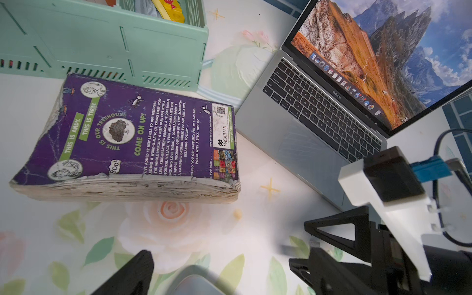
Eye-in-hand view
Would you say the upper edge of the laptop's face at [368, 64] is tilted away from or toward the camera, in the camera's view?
toward the camera
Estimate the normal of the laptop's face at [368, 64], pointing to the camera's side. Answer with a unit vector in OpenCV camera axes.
(-0.32, 0.58, -0.75)
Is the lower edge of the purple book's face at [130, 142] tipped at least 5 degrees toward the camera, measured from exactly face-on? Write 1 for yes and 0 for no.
1
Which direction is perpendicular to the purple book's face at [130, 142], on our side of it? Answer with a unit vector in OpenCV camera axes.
(0.35, -0.43, -0.83)
